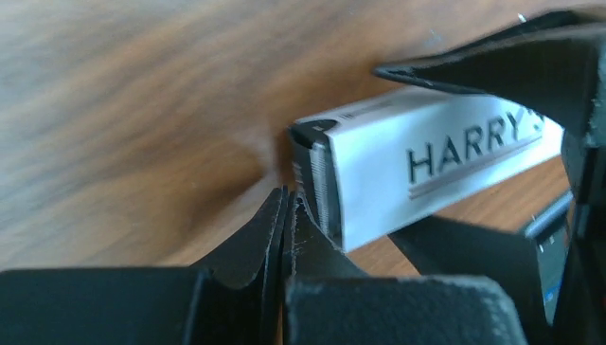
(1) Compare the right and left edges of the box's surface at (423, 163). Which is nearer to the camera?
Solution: the left edge
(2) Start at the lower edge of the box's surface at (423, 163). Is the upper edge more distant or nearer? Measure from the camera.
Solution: nearer
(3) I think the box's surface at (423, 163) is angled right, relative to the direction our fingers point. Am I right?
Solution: yep
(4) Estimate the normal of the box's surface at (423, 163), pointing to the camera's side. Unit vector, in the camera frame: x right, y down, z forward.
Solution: [0.38, 0.29, -0.88]
